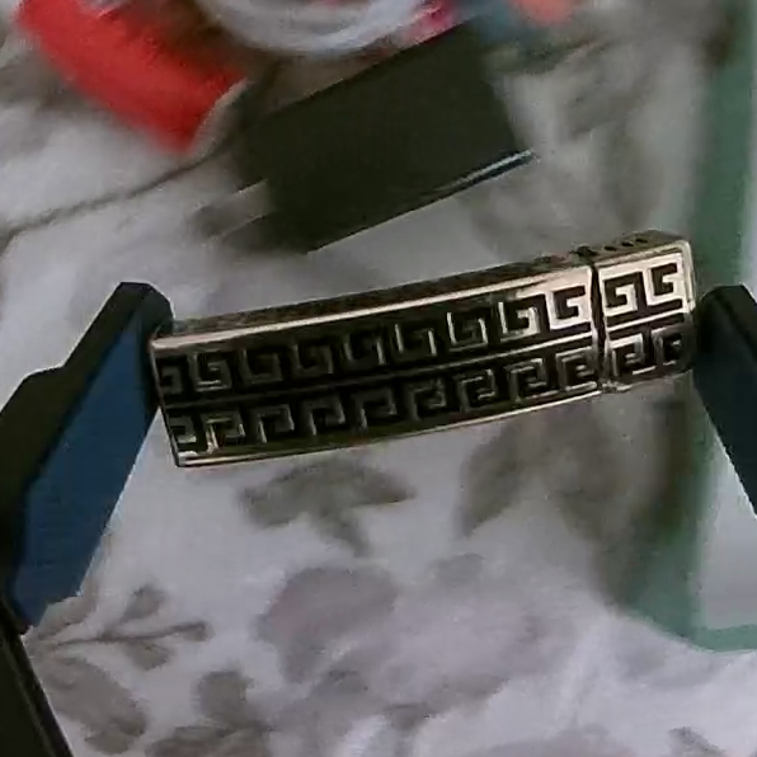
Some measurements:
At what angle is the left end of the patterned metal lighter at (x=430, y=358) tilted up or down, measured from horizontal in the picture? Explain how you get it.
Ends: left (x=155, y=403); right (x=702, y=289)
Result: 12 degrees down
